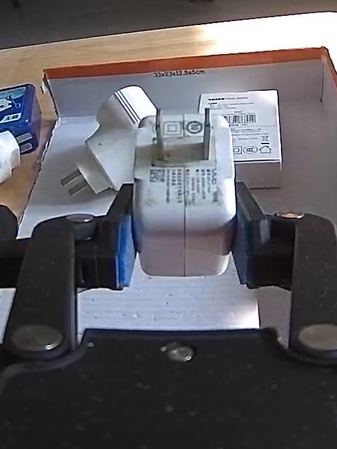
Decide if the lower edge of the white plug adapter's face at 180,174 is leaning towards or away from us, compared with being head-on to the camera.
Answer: Towards us.
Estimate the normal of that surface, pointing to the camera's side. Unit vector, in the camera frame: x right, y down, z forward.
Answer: x=-0.02, y=-0.38, z=-0.93
